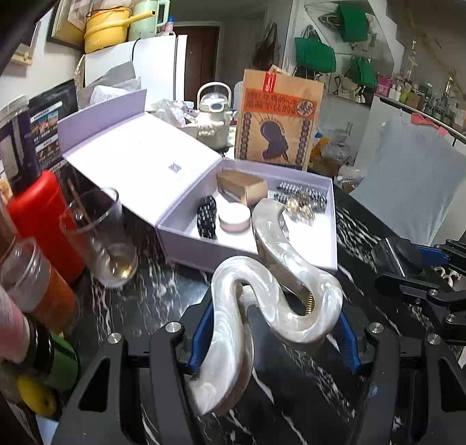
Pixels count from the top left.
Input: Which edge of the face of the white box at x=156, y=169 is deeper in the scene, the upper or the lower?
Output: The upper edge.
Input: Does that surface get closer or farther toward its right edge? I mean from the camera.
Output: Farther.
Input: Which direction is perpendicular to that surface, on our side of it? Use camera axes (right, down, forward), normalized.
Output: x=0.41, y=-0.57, z=-0.71
